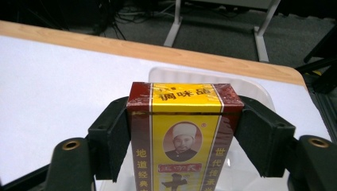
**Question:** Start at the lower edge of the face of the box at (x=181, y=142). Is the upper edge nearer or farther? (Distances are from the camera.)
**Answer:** Nearer.

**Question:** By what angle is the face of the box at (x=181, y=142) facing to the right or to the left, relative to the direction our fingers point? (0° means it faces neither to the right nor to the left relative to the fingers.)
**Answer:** Right by 2°.

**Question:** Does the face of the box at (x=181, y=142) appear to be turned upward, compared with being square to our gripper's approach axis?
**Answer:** No.

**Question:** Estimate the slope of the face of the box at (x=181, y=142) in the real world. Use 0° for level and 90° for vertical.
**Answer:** 65°.

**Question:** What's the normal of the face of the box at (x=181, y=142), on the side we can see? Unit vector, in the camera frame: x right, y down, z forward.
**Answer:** (0.04, 0.46, -0.89)

